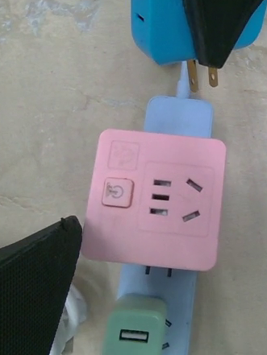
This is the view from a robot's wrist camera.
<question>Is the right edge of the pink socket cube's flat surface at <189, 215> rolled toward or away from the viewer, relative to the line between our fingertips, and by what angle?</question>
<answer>away by 1°</answer>
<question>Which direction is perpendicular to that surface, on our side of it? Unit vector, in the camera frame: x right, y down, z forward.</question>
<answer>(-0.18, -0.18, -0.97)</answer>
